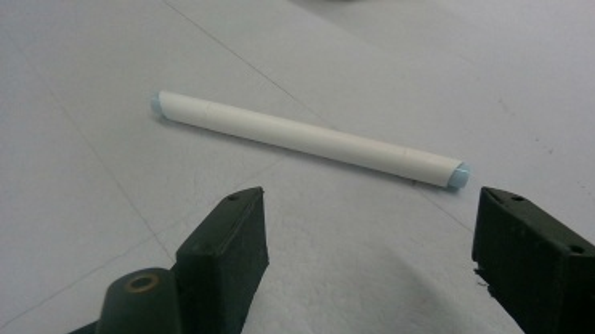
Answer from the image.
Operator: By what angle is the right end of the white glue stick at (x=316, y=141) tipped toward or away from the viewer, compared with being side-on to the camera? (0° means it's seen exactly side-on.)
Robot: toward the viewer by 15 degrees
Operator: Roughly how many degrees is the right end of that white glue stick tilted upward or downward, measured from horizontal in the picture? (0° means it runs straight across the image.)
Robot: downward by 14 degrees
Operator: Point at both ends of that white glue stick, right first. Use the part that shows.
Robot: (x=467, y=178) and (x=152, y=101)
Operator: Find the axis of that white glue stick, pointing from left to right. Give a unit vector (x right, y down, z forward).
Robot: (0.94, 0.24, -0.25)
